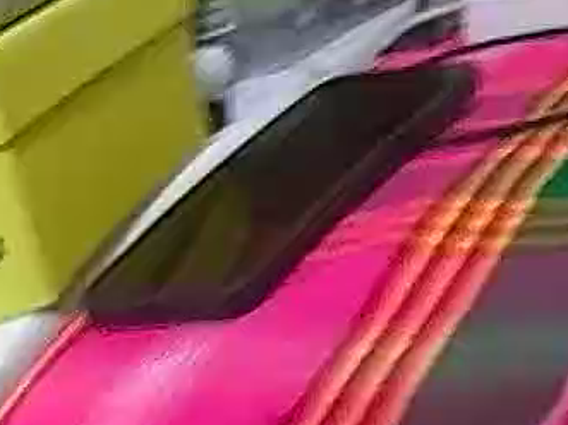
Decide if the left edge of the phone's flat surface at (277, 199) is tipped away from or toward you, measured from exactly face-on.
away from me

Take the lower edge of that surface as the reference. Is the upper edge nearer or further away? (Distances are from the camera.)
further away

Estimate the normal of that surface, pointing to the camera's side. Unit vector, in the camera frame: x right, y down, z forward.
[-0.31, -0.87, -0.37]

